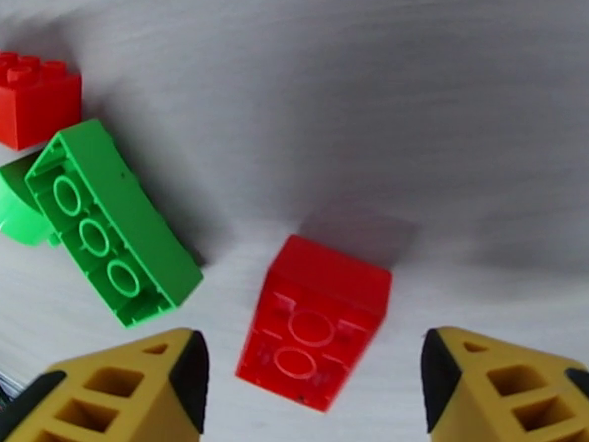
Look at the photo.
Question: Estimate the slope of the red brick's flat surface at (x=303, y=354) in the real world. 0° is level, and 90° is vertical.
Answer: 6 degrees.

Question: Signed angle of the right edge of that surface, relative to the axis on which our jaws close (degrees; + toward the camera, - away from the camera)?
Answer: 11

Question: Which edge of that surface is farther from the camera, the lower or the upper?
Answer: The lower edge.

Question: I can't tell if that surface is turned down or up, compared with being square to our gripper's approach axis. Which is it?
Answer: Up.

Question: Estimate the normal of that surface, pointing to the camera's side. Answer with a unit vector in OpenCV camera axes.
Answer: (-0.25, 0.36, -0.90)

